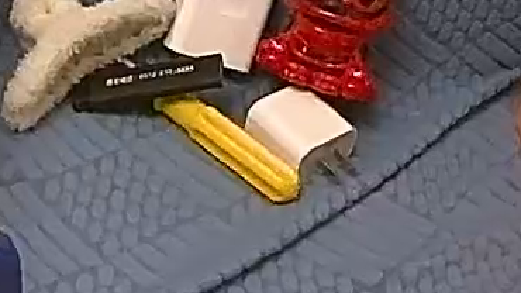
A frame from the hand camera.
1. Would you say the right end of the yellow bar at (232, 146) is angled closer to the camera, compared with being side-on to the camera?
yep
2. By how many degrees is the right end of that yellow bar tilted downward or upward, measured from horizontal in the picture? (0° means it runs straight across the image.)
37 deg down
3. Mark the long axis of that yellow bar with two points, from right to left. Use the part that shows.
(299, 197) and (165, 95)
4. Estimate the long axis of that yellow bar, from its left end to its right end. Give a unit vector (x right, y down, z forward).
x=0.74, y=0.56, z=-0.38
